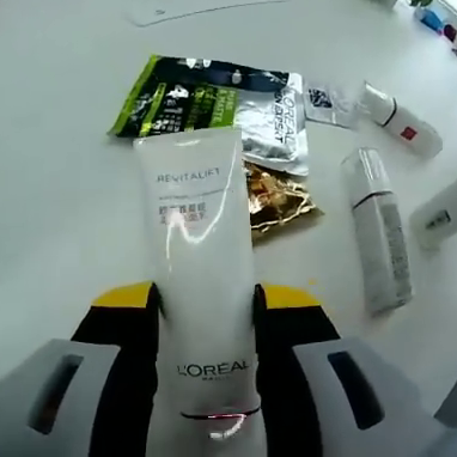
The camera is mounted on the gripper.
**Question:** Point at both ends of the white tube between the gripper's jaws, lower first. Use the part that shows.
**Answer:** <218, 415> and <190, 131>

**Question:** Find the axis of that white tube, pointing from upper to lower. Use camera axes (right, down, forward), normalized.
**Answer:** (0.11, 0.99, 0.04)

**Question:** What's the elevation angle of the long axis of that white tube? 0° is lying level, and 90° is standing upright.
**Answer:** 18°

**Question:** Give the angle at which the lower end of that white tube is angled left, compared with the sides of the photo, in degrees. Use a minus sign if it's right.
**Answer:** -6

